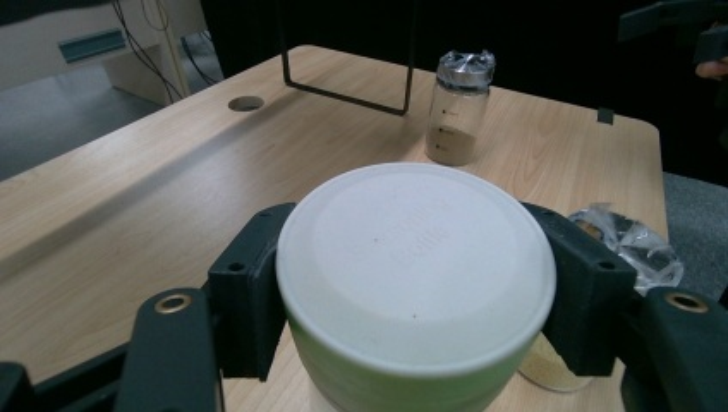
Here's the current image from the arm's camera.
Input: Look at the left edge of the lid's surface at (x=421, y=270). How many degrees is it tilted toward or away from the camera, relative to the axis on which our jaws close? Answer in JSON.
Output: {"direction": "none", "degrees": 0}
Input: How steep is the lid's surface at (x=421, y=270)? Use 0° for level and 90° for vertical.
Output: 4°
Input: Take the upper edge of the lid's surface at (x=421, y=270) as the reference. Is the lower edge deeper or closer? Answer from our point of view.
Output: closer
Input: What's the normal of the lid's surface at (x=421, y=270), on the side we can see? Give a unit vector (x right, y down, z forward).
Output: [0.00, -0.71, -0.70]
